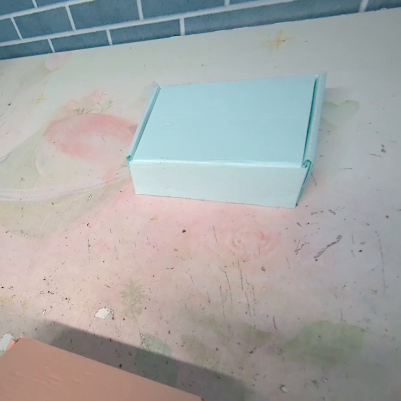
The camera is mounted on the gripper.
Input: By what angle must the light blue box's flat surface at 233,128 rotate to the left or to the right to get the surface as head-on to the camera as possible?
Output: Turn it 1 deg to the right
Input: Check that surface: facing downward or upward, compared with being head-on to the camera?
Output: Upward
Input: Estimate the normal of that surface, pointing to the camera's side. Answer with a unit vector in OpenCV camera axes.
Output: [-0.05, -0.64, -0.76]
